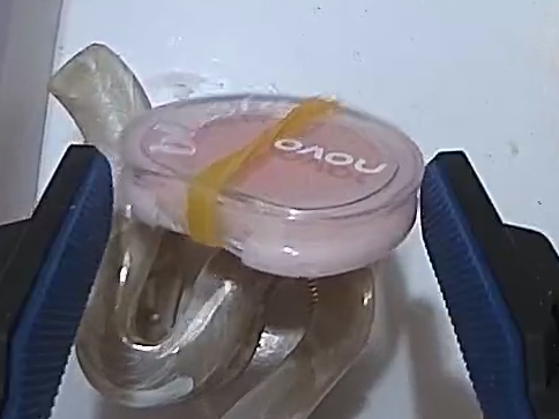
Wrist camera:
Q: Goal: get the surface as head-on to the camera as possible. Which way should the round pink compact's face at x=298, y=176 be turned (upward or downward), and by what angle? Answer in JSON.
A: {"turn": "down", "degrees": 41}
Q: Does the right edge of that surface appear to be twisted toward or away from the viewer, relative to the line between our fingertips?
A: away
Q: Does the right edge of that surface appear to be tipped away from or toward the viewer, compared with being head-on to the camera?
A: away
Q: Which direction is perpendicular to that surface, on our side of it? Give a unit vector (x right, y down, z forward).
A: x=0.20, y=-0.61, z=-0.77
